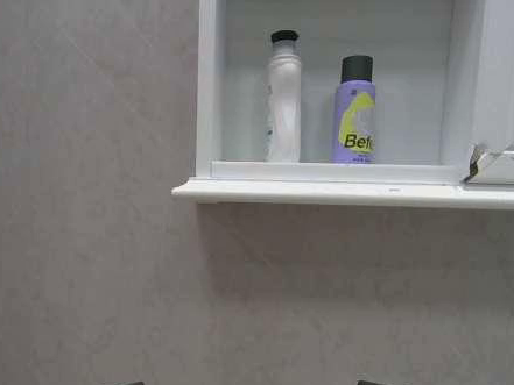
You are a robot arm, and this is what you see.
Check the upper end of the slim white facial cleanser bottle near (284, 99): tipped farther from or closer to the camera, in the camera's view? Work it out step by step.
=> Ends: upper (286, 30); lower (282, 162)
Axis, lower to upper (right, down, forward): [0.01, -1.00, 0.08]
Result: Farther from the camera.
